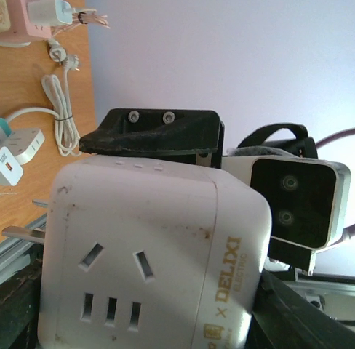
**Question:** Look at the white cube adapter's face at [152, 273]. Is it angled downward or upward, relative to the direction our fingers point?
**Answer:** up

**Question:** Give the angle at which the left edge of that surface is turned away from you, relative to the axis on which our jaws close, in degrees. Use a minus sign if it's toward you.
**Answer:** 5

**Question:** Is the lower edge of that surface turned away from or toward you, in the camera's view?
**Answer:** away

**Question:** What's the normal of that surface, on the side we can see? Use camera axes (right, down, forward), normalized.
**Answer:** (0.04, 0.10, -0.99)

